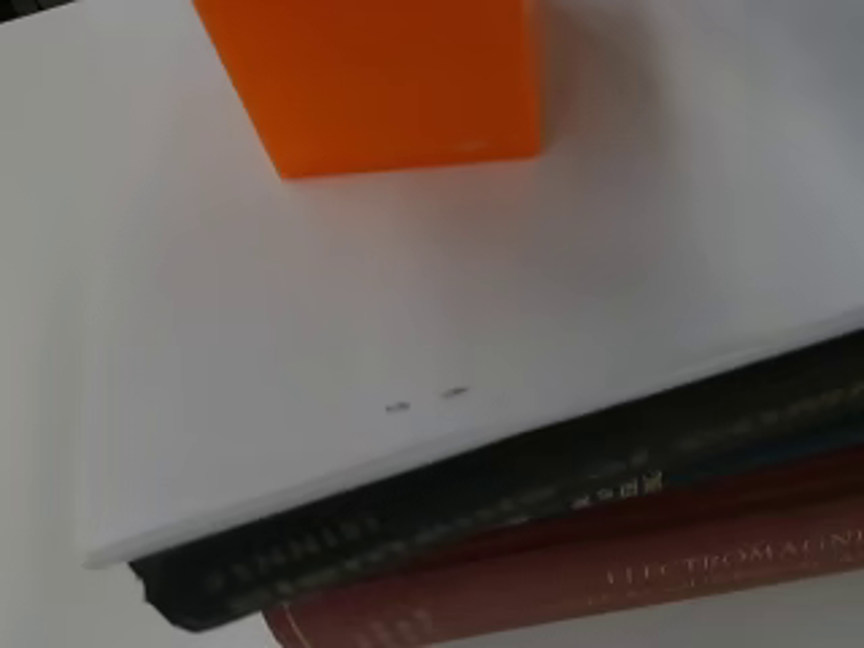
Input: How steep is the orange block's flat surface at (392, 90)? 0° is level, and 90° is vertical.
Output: 88 degrees
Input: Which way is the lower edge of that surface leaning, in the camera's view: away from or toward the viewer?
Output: Away
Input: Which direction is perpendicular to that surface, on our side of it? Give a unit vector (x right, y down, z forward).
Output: [-0.06, 0.85, -0.52]
